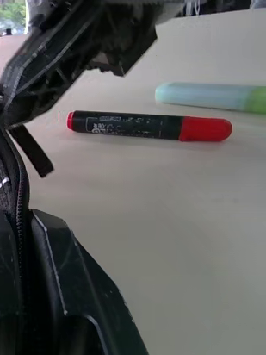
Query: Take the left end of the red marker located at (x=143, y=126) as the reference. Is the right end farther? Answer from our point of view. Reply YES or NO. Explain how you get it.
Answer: Ends: right (x=231, y=133); left (x=67, y=120)
Axis, left to right (right, down, forward): [0.97, 0.17, -0.17]
Result: NO
